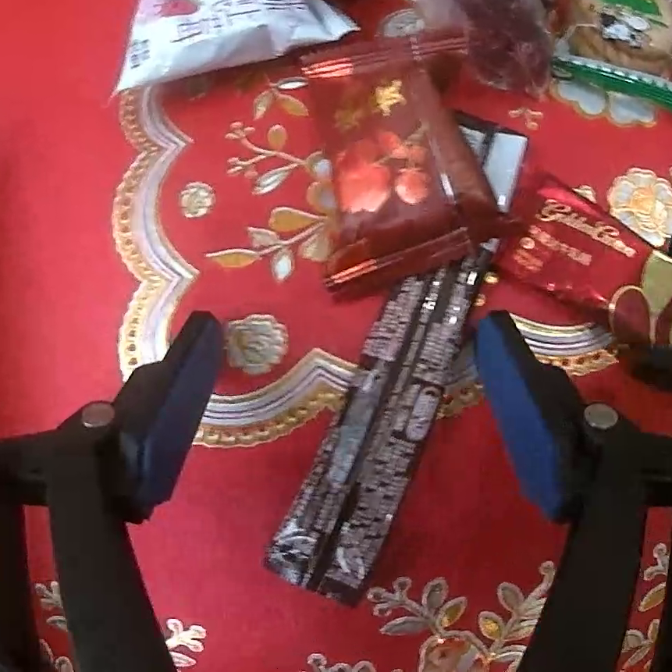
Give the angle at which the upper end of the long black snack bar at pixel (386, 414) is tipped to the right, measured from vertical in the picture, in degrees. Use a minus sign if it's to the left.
23
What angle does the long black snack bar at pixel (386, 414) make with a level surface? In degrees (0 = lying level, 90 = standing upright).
0°
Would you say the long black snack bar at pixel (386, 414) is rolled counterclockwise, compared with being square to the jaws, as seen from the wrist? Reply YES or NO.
NO
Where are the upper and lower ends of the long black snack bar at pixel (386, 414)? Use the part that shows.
(456, 233) and (304, 588)
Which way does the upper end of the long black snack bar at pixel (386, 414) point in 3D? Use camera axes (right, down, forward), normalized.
x=0.40, y=-0.91, z=0.13
